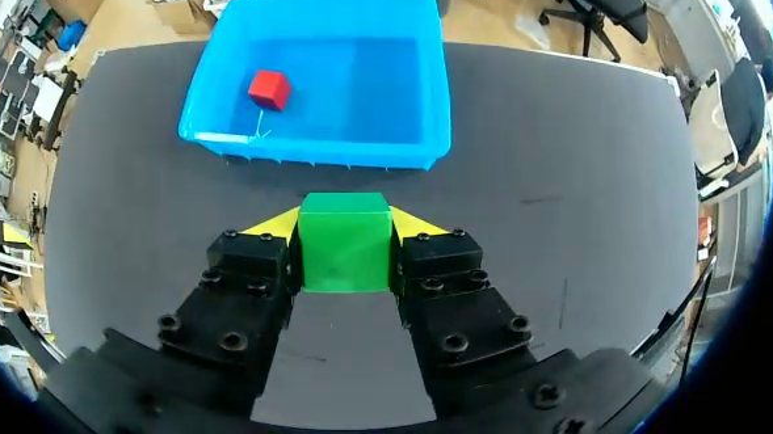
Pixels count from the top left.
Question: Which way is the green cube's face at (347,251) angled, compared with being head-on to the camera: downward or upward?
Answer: Downward.

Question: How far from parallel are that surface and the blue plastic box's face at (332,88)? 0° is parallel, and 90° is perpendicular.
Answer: 18 degrees.

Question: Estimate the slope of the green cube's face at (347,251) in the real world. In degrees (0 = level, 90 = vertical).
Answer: 19 degrees.

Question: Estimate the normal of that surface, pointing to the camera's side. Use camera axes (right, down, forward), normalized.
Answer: [0.14, 0.24, -0.96]

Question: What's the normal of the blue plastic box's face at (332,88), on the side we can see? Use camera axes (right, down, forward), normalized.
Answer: [0.00, -0.04, -1.00]

